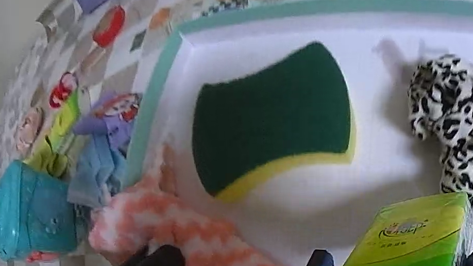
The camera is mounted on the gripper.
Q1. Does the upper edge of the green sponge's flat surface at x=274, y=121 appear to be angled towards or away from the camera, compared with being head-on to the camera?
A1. Away

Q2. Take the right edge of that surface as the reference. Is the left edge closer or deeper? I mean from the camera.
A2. Deeper

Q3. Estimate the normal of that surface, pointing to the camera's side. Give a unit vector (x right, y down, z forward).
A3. (-0.48, -0.33, -0.81)

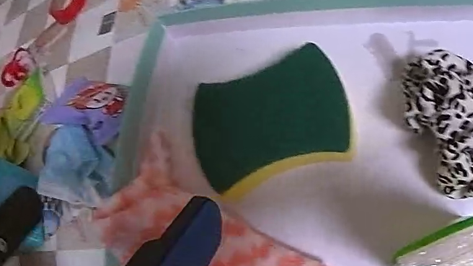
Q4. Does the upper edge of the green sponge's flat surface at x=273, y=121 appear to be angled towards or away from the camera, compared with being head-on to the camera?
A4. Away

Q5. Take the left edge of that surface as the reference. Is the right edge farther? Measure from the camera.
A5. No

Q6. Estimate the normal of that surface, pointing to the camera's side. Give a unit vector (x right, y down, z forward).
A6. (-0.40, -0.29, -0.87)

